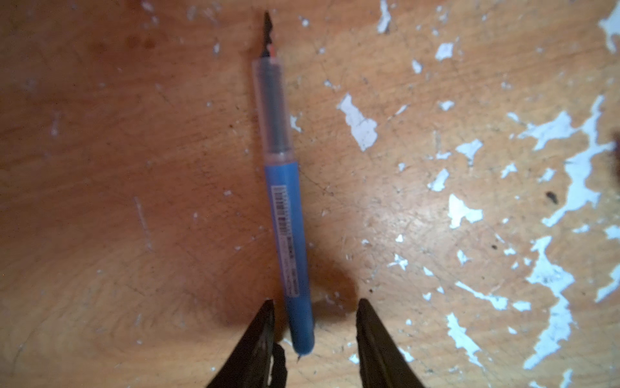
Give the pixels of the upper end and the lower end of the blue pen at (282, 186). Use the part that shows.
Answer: (258, 12) and (305, 354)
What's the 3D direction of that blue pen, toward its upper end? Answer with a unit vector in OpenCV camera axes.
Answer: (-0.12, -0.97, -0.21)
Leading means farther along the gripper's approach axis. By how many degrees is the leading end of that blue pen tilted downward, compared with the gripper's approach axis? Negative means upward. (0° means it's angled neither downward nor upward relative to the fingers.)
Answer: -74
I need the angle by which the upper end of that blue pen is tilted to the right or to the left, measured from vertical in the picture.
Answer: To the left by 8 degrees.
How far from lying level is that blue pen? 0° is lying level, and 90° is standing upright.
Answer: 4 degrees.
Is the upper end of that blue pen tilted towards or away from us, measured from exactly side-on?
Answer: Towards us.
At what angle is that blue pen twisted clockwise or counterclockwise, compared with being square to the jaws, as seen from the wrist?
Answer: Counterclockwise by 7 degrees.
